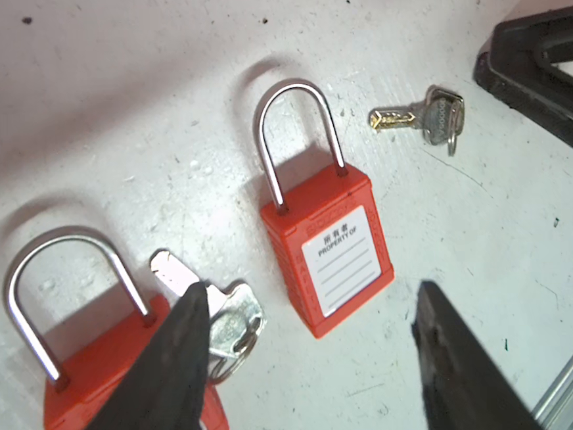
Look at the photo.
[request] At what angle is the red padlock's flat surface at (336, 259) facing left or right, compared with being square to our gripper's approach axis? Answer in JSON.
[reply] {"direction": "right", "degrees": 29}
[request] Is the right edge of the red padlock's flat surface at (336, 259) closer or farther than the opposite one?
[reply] farther
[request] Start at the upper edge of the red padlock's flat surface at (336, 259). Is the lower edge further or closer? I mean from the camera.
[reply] further
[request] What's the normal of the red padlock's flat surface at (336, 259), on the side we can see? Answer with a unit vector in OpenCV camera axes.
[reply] x=0.43, y=0.40, z=-0.81
